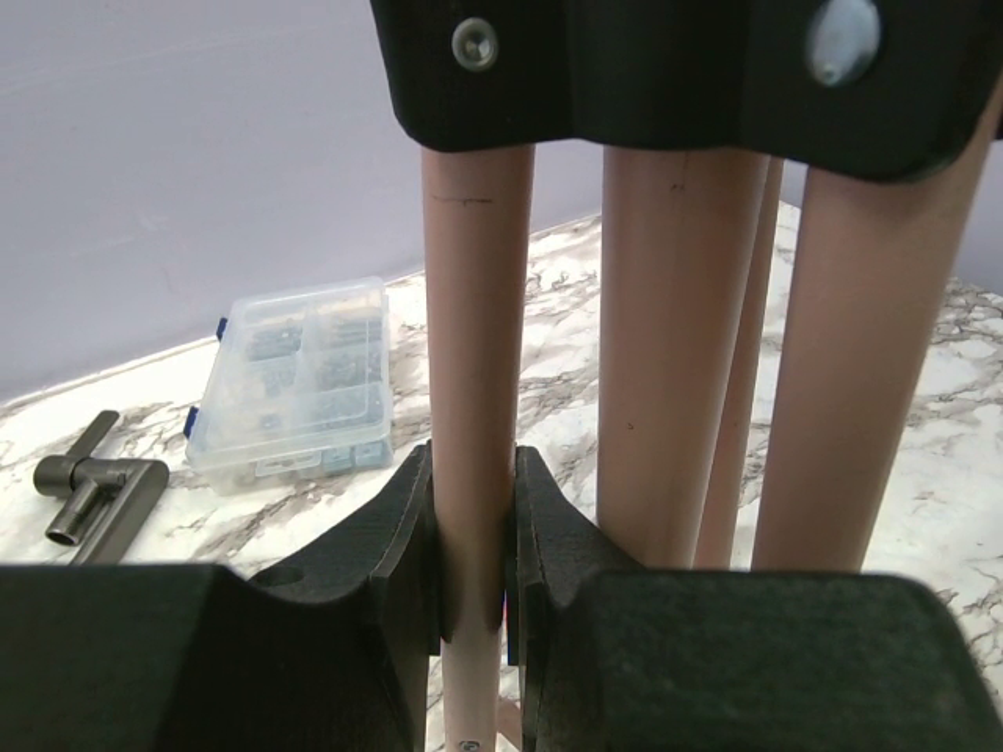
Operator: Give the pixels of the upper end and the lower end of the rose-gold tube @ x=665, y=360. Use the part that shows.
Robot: x=685, y=148 and x=645, y=564
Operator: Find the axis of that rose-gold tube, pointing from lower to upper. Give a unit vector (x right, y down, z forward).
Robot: (-0.04, -0.88, -0.47)
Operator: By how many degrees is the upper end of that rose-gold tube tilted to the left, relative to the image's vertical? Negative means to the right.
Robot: -5
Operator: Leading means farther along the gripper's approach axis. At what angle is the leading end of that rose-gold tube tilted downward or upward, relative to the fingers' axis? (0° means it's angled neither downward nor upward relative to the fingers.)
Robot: Up by 69°.
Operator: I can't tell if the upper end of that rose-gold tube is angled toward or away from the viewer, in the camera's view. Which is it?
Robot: Toward.
